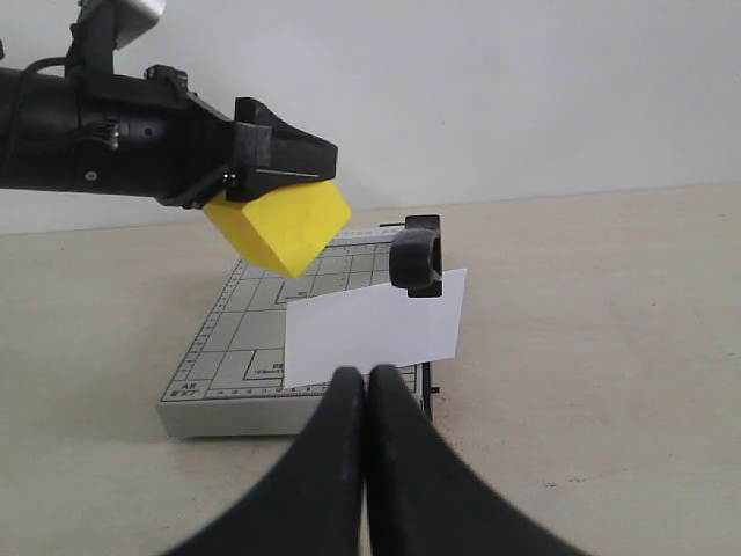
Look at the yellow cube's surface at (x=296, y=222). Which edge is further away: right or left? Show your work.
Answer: Normal (right, down, forward): x=0.71, y=0.10, z=-0.69
Result: the right edge
